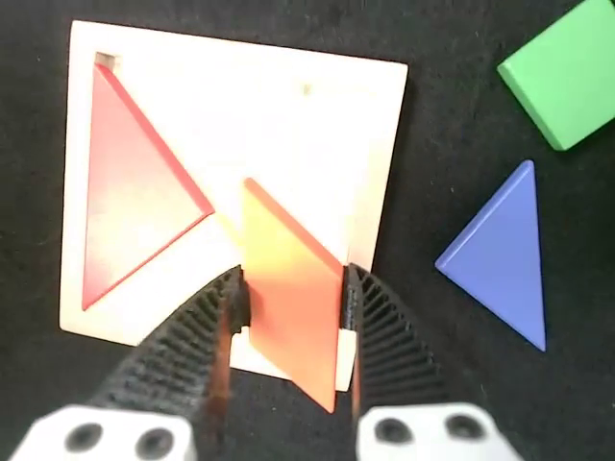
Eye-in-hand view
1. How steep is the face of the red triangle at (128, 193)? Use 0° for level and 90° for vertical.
1°
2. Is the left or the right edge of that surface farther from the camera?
The left edge
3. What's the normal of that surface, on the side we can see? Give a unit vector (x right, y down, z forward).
(-0.14, 0.18, -0.97)
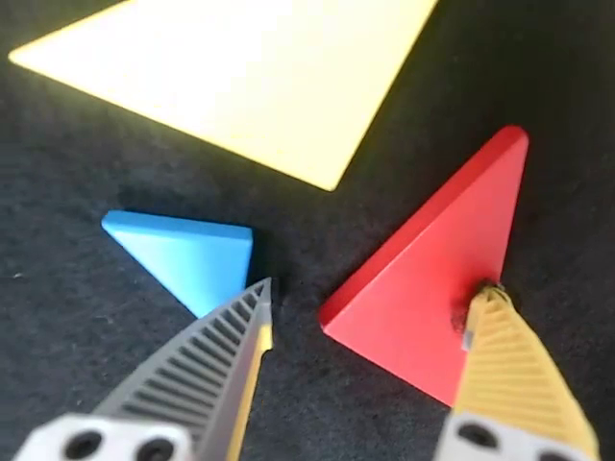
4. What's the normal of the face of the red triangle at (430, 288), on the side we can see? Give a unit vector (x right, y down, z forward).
(0.11, 0.53, -0.84)
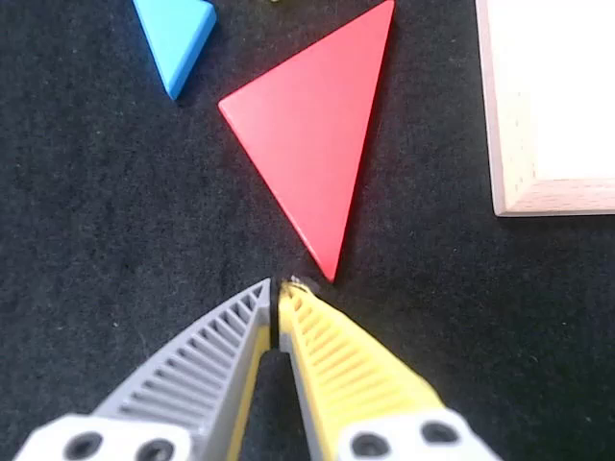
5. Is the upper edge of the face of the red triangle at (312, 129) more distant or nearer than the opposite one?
More distant
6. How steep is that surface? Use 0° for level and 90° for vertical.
2°
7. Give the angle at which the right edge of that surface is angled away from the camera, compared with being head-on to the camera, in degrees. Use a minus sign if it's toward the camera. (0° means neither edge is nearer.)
1
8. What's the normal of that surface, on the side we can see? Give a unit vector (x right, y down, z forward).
(0.00, -0.11, -0.99)
